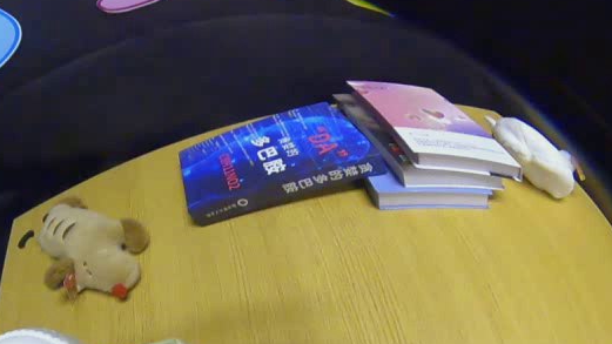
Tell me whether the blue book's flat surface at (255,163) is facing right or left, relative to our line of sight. Left
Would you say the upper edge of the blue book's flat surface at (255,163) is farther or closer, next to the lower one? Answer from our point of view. Farther
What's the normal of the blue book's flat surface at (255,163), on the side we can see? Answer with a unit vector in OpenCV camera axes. [-0.32, -0.71, -0.63]
